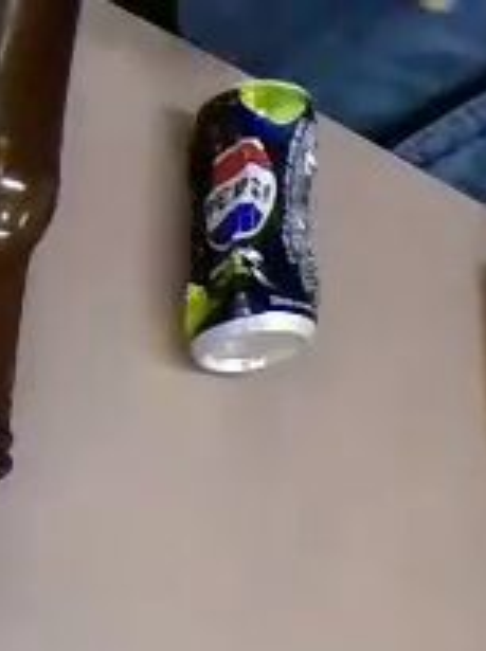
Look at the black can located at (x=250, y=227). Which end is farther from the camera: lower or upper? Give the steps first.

Ends: upper (x=257, y=83); lower (x=252, y=371)
Axis, lower to upper (right, down, forward): [-0.06, -0.94, 0.35]
Result: the upper end

